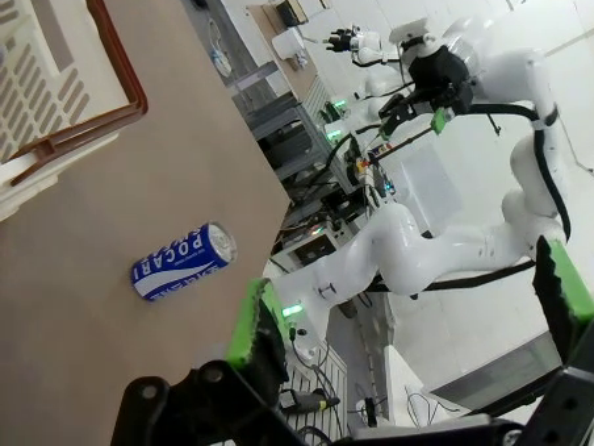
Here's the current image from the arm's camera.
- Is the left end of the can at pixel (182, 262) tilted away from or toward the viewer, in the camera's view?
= away from the viewer
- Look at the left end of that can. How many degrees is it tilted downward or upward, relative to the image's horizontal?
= 27° downward
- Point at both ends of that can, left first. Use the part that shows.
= (133, 287) and (231, 237)
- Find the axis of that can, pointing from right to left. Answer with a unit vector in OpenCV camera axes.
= [-0.84, 0.42, 0.33]
